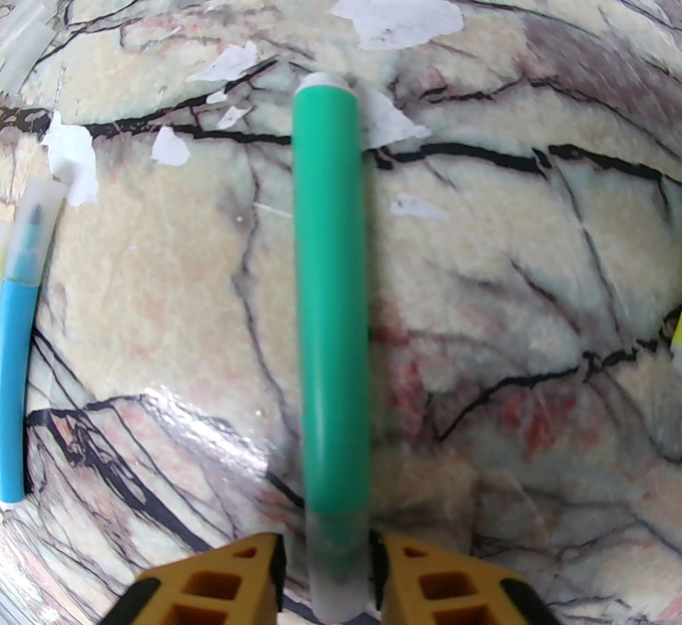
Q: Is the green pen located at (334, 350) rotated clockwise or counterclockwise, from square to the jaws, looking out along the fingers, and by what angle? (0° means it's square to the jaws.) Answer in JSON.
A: {"direction": "counterclockwise", "degrees": 2}
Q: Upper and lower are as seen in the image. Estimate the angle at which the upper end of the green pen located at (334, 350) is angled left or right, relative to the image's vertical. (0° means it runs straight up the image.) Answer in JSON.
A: {"direction": "left", "degrees": 2}
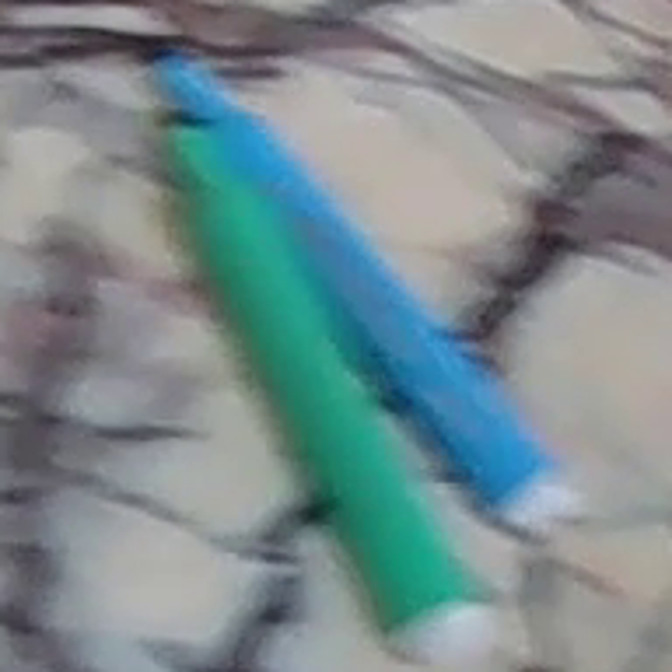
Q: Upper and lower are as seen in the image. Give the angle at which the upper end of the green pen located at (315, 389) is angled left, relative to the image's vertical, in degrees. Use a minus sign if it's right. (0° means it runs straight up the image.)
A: 27
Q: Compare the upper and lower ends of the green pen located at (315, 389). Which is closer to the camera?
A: Lower
